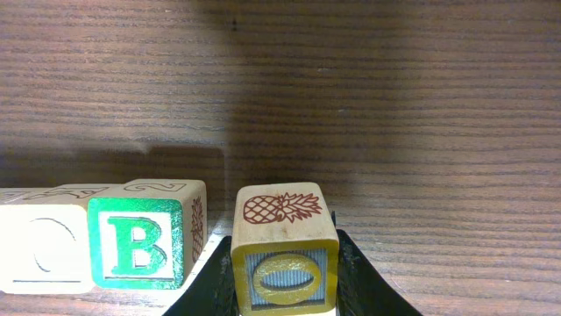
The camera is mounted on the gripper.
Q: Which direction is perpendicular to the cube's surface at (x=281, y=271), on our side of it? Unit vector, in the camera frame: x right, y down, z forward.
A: (0.07, 0.29, -0.95)
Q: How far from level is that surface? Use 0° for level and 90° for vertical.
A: 11°
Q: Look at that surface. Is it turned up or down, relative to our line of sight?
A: down
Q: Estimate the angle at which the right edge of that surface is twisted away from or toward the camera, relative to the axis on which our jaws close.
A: away from the camera by 4°
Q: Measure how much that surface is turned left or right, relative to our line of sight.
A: right by 5°
